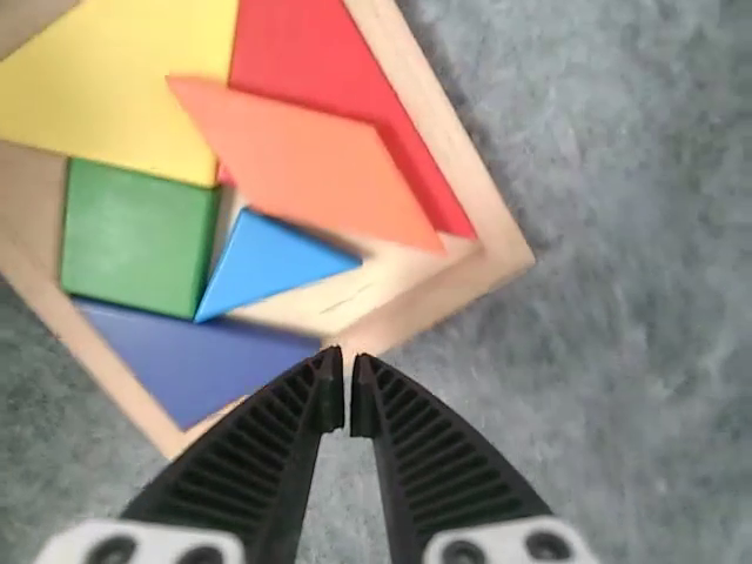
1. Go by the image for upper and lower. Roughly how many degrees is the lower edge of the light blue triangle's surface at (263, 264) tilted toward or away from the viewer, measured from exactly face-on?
16° away from the viewer
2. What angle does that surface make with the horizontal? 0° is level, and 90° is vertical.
1°
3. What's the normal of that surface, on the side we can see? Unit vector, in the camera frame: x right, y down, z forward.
(0.00, 0.30, -0.95)
